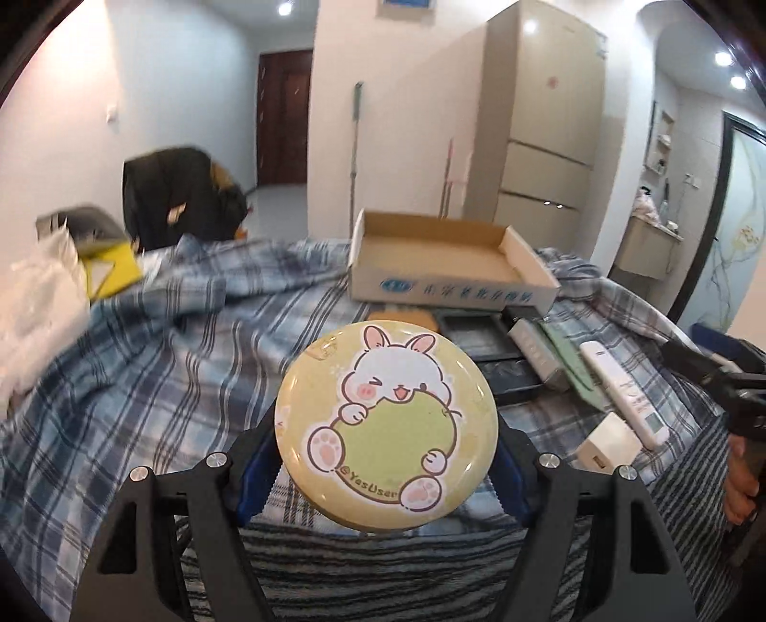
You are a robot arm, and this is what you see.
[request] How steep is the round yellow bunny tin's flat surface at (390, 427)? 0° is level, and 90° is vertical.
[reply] 18°
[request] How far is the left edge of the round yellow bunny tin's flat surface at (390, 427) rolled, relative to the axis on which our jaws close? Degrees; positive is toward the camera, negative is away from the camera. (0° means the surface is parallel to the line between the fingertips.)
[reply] 1
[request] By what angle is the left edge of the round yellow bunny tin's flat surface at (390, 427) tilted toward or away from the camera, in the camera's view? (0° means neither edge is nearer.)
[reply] 4° toward the camera
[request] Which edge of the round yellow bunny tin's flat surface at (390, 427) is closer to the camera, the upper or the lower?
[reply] the lower edge
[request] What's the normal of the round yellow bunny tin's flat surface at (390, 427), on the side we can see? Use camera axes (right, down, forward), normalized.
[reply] (0.04, -0.60, -0.80)
